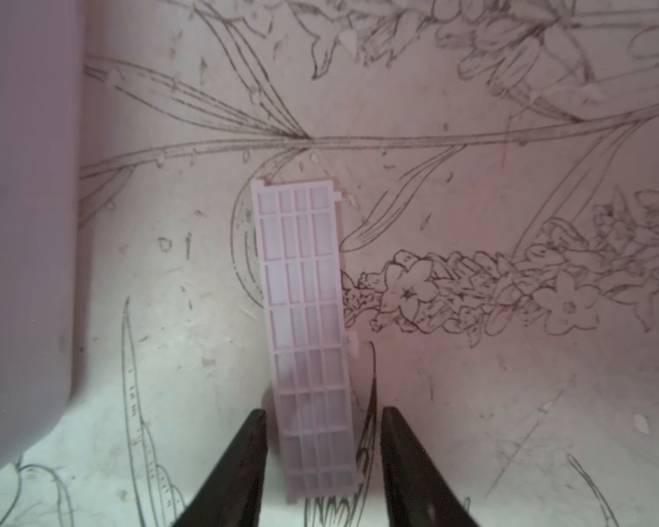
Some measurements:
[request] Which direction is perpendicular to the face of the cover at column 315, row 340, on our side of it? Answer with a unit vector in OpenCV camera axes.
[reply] x=0.03, y=0.13, z=-0.99
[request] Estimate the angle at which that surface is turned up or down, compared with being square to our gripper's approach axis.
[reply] 20° up
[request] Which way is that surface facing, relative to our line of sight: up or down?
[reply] down
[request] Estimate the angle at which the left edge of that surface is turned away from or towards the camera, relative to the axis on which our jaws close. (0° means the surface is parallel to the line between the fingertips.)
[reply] 1° towards
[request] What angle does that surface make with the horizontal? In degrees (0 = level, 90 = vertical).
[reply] 0°
